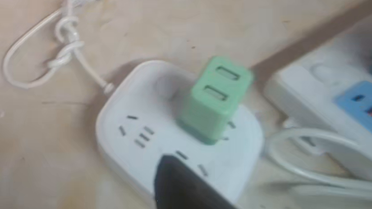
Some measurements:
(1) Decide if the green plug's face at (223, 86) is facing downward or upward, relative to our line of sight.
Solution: Up.
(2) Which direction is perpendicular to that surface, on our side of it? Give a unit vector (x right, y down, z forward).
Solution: [0.15, -0.50, -0.85]
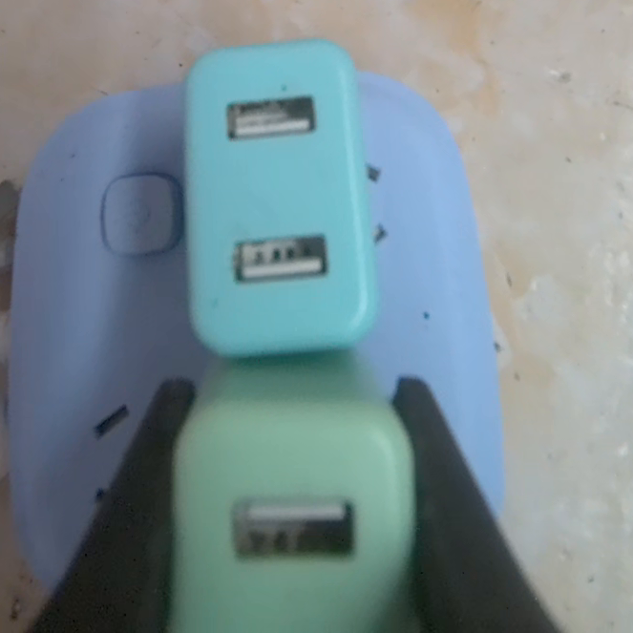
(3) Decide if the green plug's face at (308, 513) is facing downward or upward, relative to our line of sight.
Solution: Down.
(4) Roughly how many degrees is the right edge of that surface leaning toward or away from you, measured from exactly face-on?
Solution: Away by 1°.
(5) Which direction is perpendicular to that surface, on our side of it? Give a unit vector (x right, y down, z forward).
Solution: [0.03, 0.20, -0.98]
